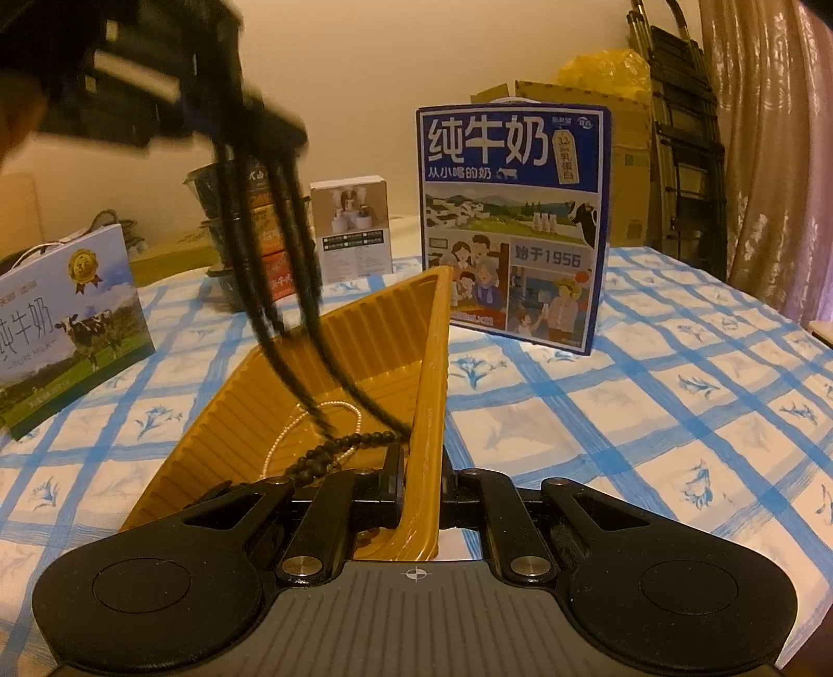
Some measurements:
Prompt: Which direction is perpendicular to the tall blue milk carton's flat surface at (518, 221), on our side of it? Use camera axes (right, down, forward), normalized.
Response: (-0.53, 0.39, -0.76)

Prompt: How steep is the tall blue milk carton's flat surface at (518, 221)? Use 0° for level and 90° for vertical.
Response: 89 degrees.

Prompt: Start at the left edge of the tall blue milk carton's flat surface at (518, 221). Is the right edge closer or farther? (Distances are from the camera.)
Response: Closer.

